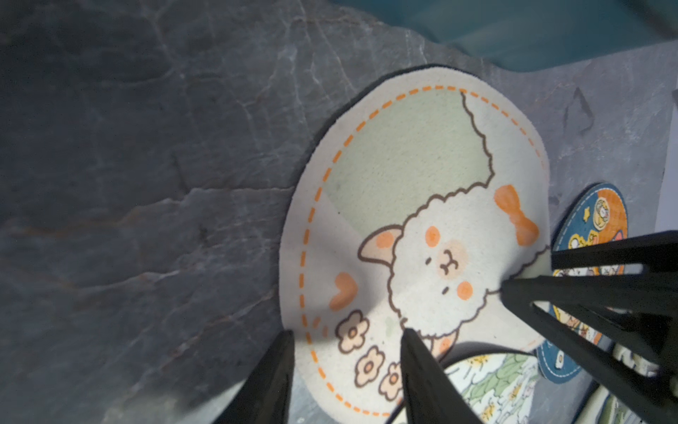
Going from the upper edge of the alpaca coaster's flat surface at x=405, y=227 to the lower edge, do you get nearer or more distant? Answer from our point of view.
More distant.
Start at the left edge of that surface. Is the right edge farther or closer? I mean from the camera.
Farther.
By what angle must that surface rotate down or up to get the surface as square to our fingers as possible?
Turn it down by 18°.
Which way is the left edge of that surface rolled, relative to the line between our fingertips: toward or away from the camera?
Toward the camera.
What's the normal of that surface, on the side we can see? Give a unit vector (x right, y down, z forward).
x=0.40, y=0.15, z=-0.91
